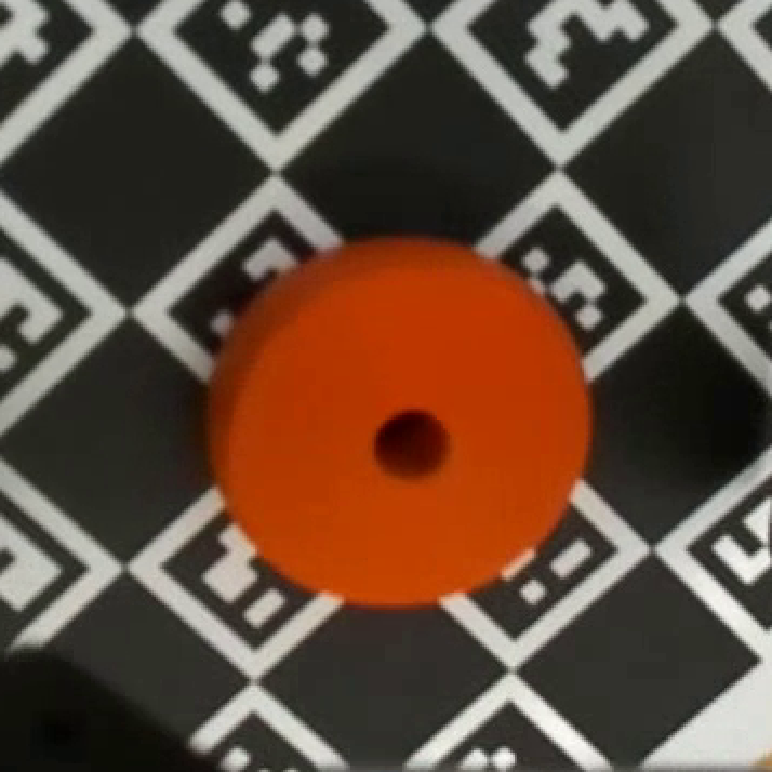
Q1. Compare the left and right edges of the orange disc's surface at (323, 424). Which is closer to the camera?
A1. left

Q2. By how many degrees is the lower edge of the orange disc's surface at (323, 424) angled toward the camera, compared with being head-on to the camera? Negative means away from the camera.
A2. -26

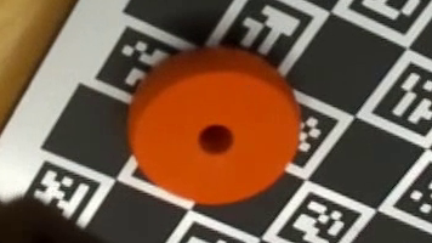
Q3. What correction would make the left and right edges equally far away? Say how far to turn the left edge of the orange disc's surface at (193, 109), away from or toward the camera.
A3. turn it away from the camera by 8 degrees

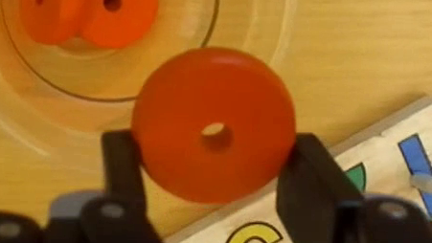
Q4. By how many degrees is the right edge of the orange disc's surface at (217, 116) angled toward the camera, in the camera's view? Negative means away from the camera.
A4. -6

